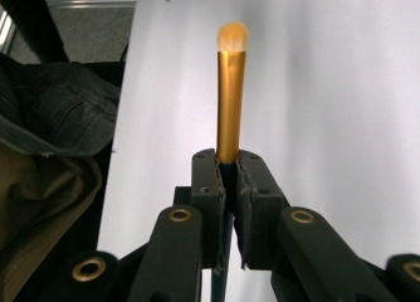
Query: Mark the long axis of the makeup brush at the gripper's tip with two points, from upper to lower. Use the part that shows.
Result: 233,23 and 228,163
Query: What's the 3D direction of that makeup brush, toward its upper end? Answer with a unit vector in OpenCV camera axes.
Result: (0.00, -0.86, -0.51)
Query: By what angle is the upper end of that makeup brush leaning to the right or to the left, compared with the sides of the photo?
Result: to the right by 2 deg
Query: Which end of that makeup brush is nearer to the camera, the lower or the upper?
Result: the upper end
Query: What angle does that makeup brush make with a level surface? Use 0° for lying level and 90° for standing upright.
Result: 51 deg
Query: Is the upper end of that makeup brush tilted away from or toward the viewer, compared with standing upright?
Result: away from the viewer
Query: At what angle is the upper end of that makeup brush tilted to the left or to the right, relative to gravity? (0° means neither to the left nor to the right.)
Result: to the left by 1 deg
